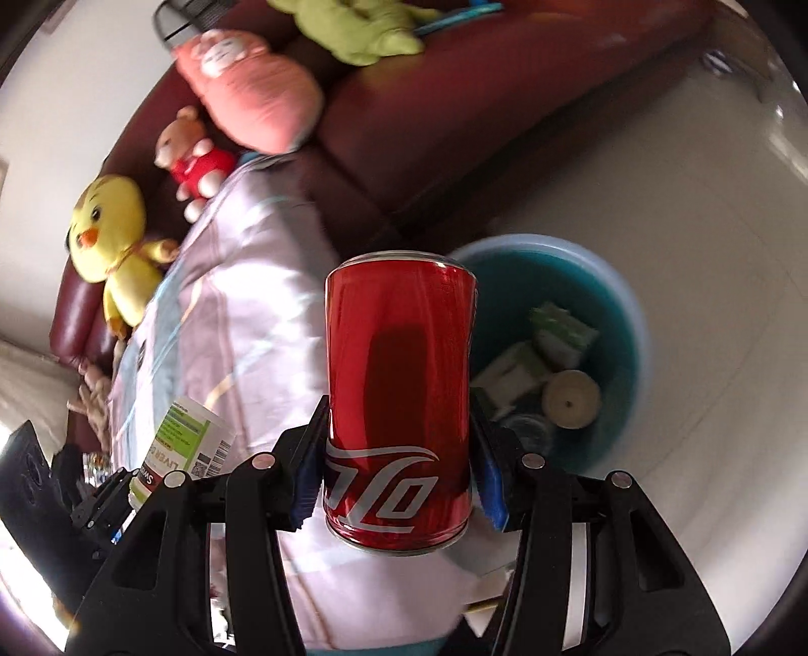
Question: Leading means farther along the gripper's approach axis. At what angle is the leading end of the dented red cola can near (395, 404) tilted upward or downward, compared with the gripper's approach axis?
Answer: 67 degrees up

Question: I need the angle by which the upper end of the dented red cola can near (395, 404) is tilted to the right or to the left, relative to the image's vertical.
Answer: 1 degree right

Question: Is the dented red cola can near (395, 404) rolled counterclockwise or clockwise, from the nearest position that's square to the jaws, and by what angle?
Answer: 1 degree CW

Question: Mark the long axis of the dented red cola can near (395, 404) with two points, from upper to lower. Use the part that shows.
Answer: (397, 250) and (393, 555)

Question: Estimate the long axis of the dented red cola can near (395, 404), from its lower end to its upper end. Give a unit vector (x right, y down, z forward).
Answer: (0.01, -0.99, 0.14)

